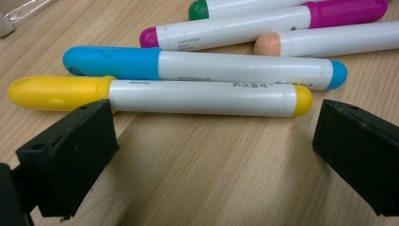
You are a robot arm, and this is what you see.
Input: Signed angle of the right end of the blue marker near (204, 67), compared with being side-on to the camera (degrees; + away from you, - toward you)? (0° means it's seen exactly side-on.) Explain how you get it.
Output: Ends: right (346, 75); left (63, 59)
Axis, left to right (right, down, forward): x=1.00, y=0.06, z=-0.01
Result: 0
